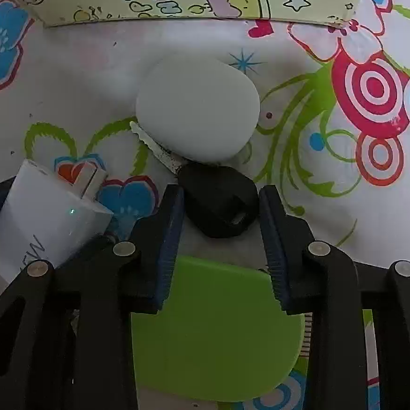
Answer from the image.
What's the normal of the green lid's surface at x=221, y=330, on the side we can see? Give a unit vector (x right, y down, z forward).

x=-0.07, y=-0.06, z=-1.00

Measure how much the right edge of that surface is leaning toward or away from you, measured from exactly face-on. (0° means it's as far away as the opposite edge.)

toward by 1 degree

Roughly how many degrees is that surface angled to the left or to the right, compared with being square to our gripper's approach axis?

left by 1 degree

